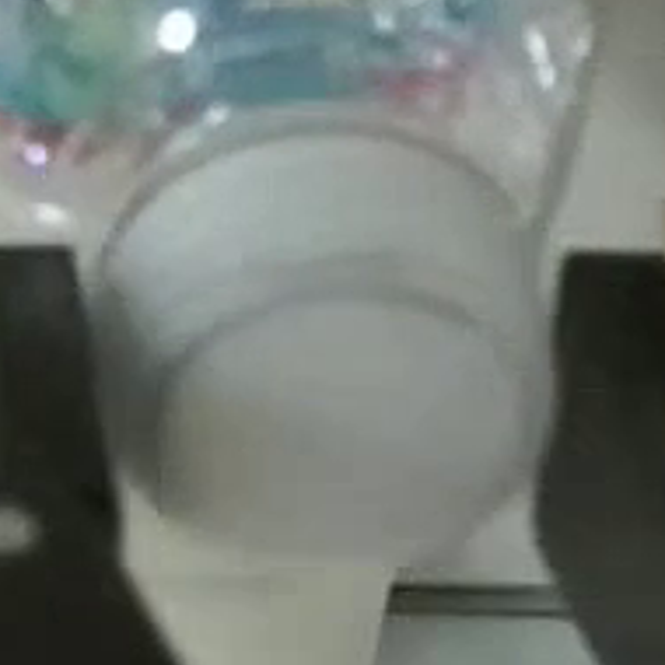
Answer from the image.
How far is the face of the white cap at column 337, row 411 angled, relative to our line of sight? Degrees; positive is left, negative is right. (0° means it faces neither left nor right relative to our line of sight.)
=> -7
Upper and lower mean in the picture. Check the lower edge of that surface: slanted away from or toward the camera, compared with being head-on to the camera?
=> Away from the camera
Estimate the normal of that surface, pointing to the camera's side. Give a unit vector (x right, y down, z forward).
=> x=0.10, y=0.51, z=-0.85
